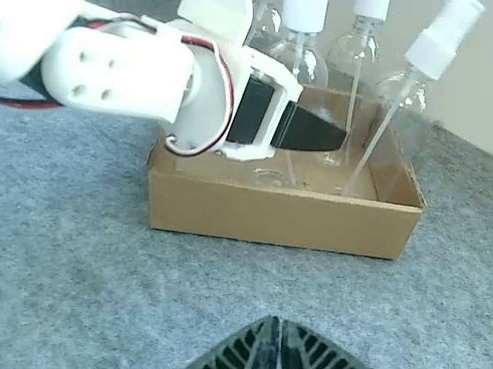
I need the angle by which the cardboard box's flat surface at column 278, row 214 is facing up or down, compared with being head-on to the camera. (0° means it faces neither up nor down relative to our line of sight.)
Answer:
41 deg down
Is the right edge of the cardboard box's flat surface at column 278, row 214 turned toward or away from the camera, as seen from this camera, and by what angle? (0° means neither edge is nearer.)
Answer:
0 deg
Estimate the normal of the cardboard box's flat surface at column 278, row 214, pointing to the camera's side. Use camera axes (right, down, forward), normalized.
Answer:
x=-0.06, y=0.60, z=-0.80
